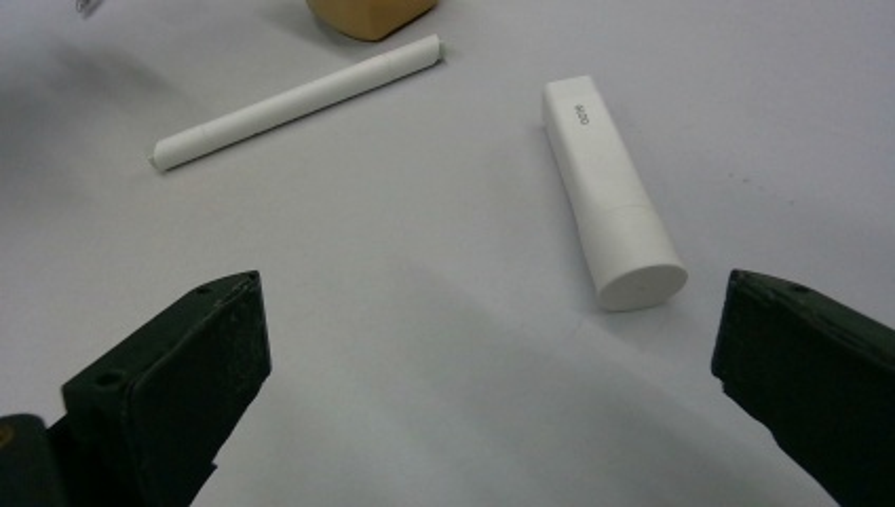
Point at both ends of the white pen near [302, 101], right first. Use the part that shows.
[442, 47] and [150, 160]
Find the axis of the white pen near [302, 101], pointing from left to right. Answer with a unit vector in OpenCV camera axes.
x=0.92, y=-0.38, z=0.08
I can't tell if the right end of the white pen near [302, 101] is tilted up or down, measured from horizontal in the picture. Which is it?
Up.
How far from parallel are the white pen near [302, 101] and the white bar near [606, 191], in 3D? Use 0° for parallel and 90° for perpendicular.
75°.
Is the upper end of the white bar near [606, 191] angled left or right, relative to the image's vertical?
Left.
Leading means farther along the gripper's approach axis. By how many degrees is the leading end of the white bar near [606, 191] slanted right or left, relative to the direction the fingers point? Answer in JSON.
{"direction": "left", "degrees": 8}
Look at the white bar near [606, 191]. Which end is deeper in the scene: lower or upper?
Upper.
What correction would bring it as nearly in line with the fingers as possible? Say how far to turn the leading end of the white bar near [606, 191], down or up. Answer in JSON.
{"turn": "down", "degrees": 36}
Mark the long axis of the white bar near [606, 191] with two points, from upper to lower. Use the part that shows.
[557, 79] and [654, 304]
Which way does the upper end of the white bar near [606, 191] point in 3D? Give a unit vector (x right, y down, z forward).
x=-0.11, y=-0.80, z=0.59
